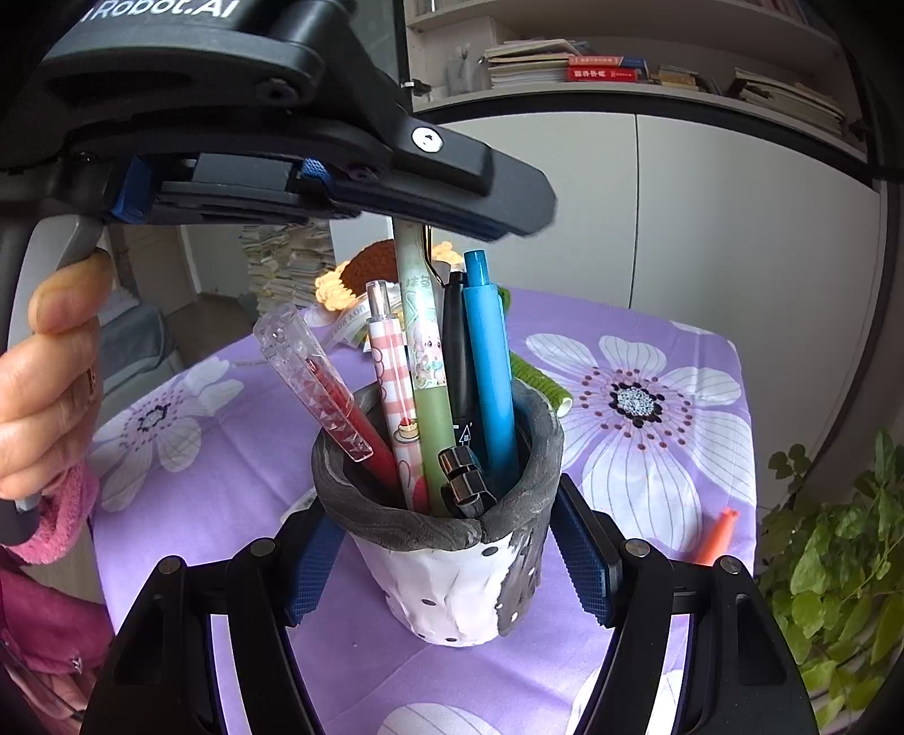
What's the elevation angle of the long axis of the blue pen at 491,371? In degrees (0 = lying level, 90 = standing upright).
67 deg
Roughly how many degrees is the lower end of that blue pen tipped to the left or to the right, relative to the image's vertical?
To the right by 8 deg
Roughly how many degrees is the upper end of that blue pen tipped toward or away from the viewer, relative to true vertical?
Away from the viewer by 22 deg
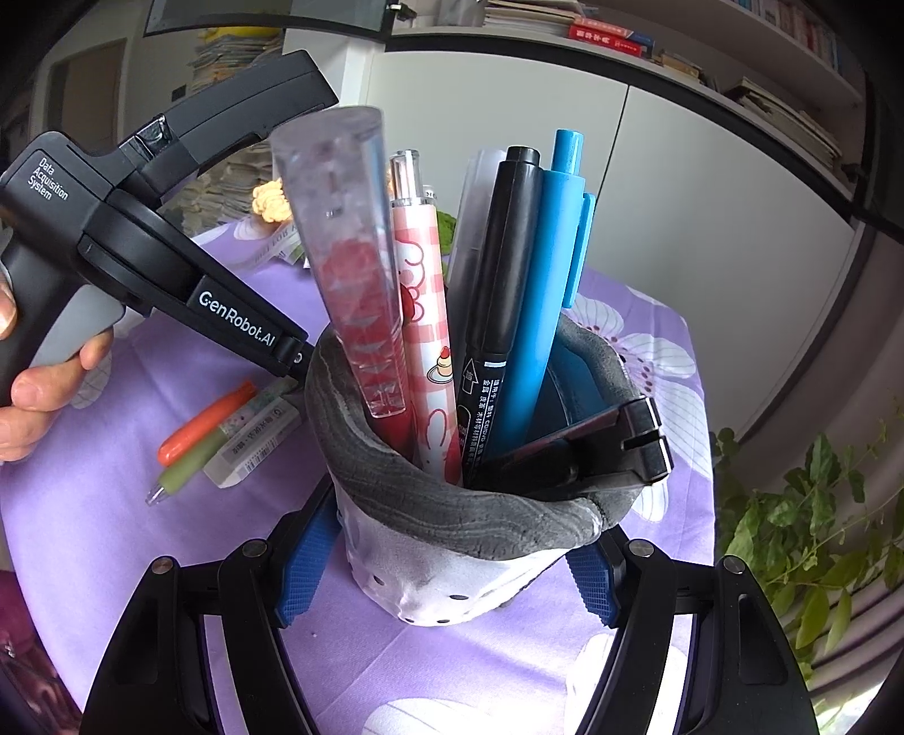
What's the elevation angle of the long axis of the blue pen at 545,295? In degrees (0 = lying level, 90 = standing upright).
77 deg
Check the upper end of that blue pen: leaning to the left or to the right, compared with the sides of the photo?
To the right
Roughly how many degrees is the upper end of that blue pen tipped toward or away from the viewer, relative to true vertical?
Away from the viewer by 11 deg
